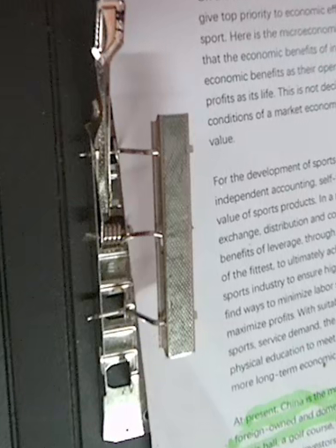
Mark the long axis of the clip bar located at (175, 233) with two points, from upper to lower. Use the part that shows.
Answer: (172, 114) and (178, 357)
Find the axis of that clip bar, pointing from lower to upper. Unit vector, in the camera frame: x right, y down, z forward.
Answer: [-0.03, -0.97, -0.23]
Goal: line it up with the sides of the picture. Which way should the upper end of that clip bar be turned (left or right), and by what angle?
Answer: turn it right by 1 degree
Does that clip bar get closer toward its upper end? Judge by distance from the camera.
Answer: yes
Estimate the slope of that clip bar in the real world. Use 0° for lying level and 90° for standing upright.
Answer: 2 degrees
